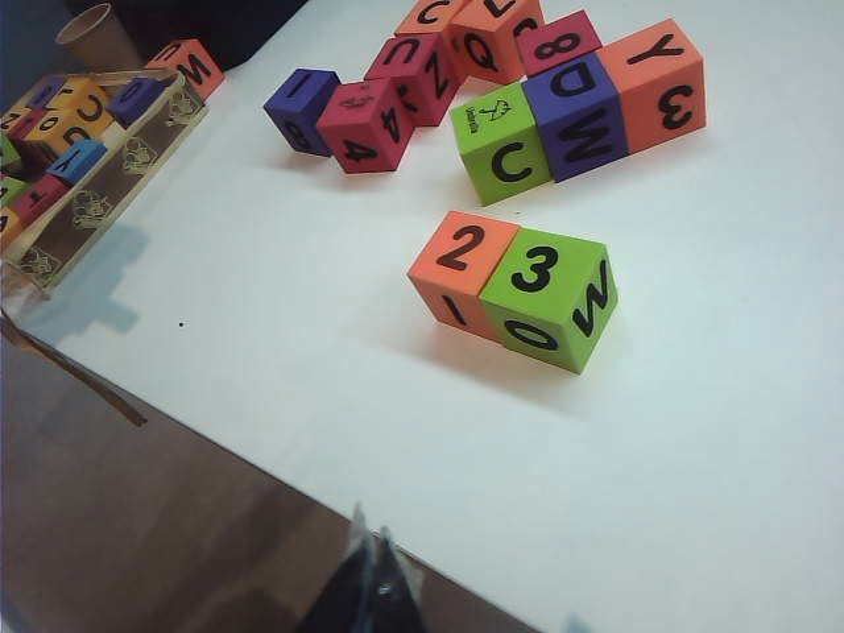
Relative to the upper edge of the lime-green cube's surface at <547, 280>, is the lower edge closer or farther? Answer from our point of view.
Closer.

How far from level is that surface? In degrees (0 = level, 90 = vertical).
1 degree.

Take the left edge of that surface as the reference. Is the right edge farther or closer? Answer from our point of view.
Closer.

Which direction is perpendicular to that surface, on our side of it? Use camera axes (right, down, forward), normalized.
x=-0.36, y=-0.53, z=-0.76

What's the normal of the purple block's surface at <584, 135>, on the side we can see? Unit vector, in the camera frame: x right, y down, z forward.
x=0.11, y=0.78, z=-0.62

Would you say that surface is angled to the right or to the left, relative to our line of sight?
Right.

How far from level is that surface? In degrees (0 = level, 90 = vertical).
89 degrees.

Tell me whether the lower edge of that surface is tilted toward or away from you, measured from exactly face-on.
Away.

